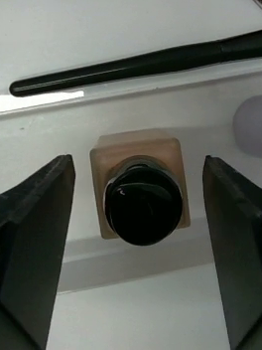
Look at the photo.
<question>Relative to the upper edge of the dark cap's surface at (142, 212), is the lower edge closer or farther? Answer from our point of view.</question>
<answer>farther</answer>
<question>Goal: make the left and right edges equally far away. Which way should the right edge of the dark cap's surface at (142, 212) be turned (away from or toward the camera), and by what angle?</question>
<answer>turn it 2 degrees toward the camera</answer>
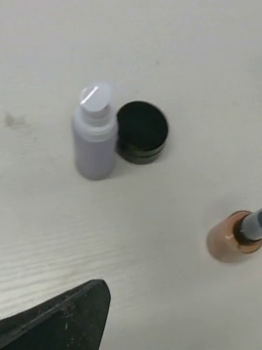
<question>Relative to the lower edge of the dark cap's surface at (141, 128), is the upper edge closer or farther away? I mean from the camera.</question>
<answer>farther away</answer>
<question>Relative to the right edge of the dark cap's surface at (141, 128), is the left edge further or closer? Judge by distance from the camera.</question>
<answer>closer</answer>
